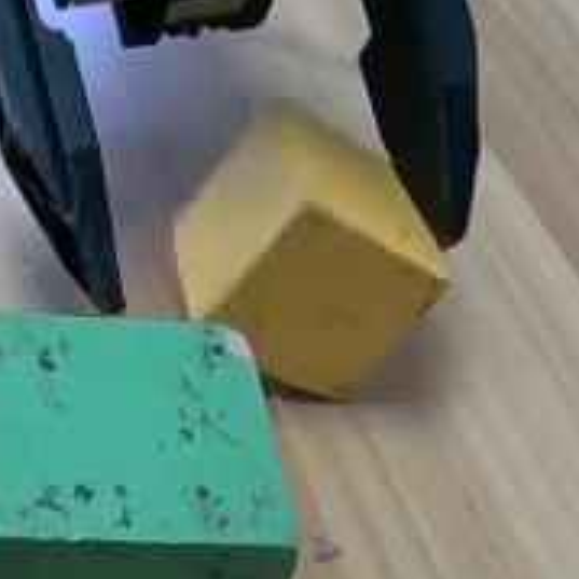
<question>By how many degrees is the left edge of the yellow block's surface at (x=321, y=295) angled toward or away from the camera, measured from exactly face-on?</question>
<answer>Toward by 10°.</answer>
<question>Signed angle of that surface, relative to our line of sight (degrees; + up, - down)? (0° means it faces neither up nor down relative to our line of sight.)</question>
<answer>-37</answer>
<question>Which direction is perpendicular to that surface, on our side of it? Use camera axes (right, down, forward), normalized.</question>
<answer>x=0.12, y=0.59, z=-0.80</answer>
